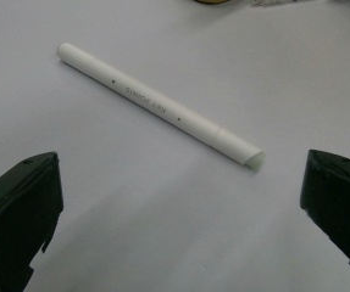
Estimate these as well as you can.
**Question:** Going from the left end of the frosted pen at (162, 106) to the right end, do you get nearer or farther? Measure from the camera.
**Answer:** Nearer

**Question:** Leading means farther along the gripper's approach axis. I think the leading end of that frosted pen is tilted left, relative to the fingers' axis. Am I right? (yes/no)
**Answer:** Yes

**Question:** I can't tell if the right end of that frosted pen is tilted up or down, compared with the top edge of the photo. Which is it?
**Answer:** Down

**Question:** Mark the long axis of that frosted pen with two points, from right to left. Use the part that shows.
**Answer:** (262, 162) and (58, 47)

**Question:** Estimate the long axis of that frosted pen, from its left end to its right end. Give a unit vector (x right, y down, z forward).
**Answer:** [0.85, 0.51, -0.15]

